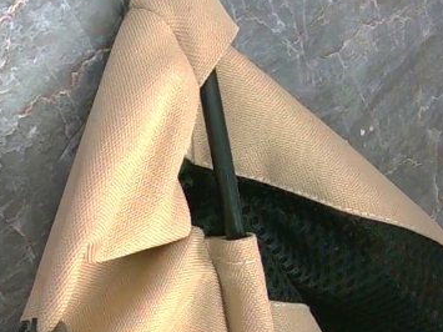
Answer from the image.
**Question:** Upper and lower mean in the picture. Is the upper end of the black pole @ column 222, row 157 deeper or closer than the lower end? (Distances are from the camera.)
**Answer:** deeper

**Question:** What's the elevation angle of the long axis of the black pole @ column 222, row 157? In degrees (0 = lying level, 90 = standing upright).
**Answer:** 17°

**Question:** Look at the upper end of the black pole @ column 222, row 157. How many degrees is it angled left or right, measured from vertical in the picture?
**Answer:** left by 11°

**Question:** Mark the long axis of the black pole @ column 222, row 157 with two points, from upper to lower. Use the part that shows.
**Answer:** column 205, row 73 and column 238, row 238

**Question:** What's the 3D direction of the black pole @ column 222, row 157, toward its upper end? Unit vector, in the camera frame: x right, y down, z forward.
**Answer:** (-0.21, -0.97, 0.15)

